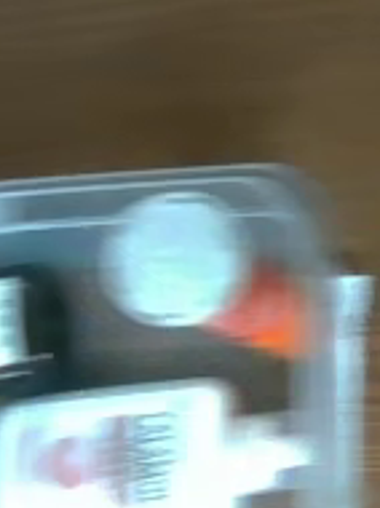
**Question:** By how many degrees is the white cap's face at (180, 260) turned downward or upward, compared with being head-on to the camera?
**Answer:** up by 4°

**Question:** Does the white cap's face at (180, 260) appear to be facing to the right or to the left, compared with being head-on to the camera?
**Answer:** left

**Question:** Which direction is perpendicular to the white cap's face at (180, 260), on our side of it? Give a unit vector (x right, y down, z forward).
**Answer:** [-0.34, -0.08, -0.94]

